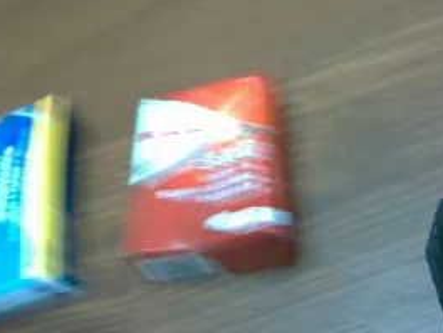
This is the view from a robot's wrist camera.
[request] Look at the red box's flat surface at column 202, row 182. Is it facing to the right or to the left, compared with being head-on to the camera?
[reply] left
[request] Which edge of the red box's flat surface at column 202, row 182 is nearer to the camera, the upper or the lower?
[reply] lower
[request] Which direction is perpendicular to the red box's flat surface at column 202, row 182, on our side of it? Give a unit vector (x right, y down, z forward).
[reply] [-0.36, -0.48, -0.80]
